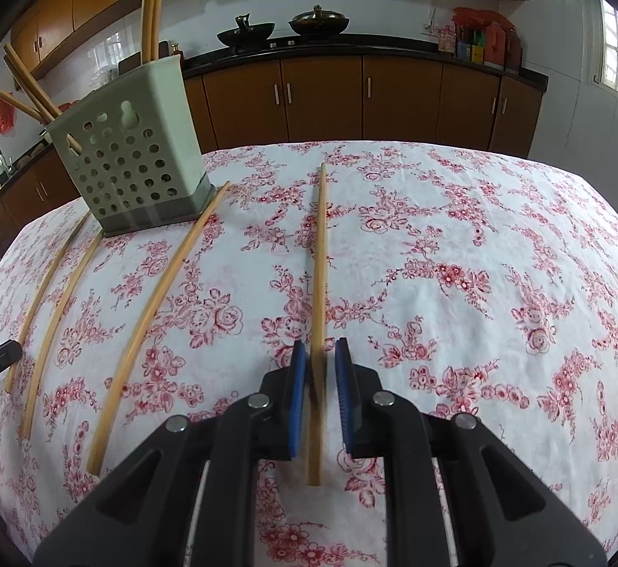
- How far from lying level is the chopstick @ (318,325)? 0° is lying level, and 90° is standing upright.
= 0°.
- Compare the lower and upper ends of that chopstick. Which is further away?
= Upper.
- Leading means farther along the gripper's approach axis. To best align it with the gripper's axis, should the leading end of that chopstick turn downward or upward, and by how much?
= Turn it 36° down.
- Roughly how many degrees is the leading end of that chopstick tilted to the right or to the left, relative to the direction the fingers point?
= 1° right.
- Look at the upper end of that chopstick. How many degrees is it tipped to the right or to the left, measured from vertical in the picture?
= 1° right.
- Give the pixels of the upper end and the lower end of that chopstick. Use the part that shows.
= (322,163) and (315,485)
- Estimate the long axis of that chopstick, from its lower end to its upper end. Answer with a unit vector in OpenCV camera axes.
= x=0.04, y=-0.77, z=0.64
